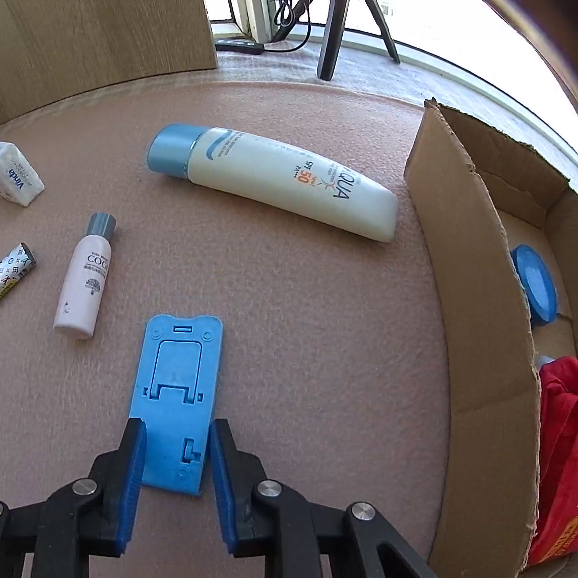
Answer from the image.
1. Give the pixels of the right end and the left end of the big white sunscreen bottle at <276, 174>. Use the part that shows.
<398, 224> and <148, 145>
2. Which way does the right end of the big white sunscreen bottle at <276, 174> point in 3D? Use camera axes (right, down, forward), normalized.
(0.92, 0.39, -0.06)
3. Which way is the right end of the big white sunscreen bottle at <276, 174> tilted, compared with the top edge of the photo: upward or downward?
down
